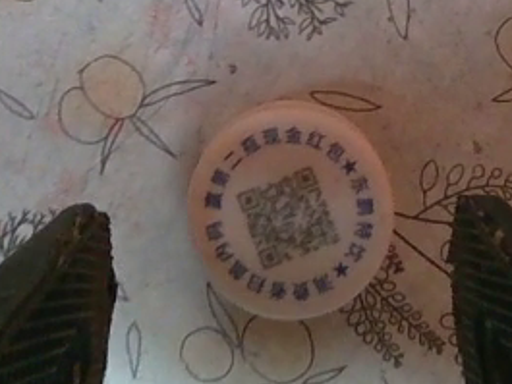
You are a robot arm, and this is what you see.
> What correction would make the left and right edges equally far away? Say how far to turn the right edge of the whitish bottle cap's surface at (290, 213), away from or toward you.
0 degrees
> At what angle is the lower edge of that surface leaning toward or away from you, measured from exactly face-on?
10 degrees away
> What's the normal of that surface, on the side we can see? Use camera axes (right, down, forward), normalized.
x=-0.05, y=0.15, z=-0.99
